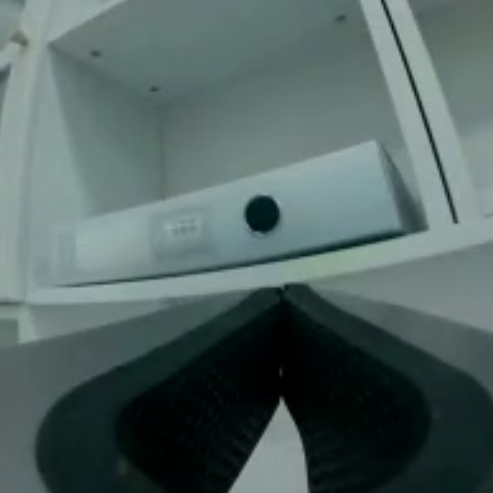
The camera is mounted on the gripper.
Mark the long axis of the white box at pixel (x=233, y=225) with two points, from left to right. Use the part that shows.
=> (x=43, y=256) and (x=411, y=184)
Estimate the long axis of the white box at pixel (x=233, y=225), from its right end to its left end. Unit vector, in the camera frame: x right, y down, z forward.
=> x=-0.87, y=0.15, z=0.46
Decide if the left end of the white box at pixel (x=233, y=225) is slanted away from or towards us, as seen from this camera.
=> Away from us
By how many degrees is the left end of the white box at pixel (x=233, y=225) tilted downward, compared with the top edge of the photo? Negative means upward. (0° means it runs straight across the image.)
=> 11
